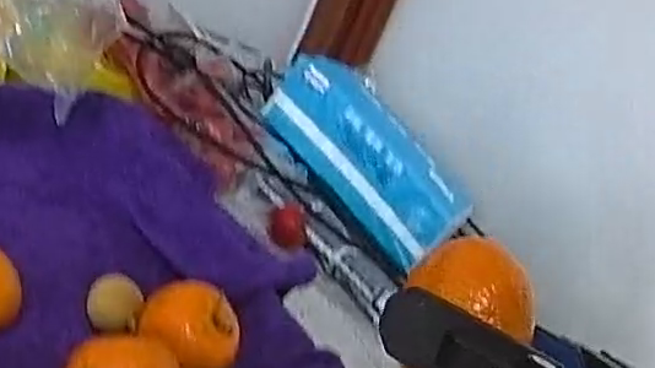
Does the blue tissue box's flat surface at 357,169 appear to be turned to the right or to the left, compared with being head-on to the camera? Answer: left
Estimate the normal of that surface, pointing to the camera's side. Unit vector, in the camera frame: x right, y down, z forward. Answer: (-0.36, 0.10, -0.93)
